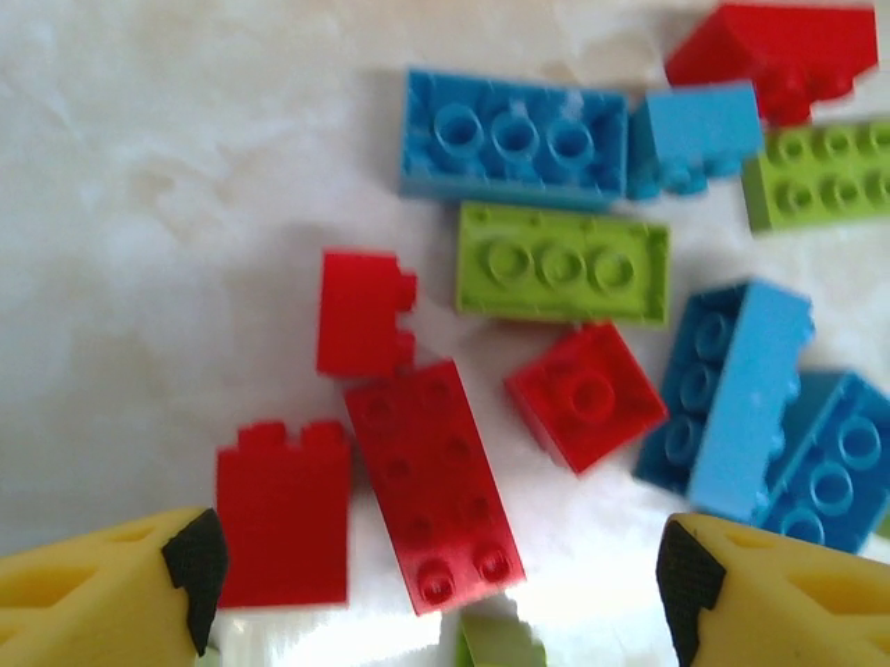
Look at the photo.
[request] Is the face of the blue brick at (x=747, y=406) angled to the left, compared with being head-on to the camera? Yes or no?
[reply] No
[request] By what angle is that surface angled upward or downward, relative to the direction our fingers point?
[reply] Up by 30°
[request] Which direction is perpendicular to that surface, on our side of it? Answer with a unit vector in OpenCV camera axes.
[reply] x=0.10, y=-0.08, z=-0.99
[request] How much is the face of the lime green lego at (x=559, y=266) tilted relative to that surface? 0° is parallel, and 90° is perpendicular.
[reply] 2°
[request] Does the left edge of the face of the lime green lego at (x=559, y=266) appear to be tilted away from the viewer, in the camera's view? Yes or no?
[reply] No
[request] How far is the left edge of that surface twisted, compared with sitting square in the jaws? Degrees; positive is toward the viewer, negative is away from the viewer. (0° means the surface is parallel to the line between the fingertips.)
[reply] 5
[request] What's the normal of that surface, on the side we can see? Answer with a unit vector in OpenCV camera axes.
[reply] x=0.10, y=-0.04, z=-0.99
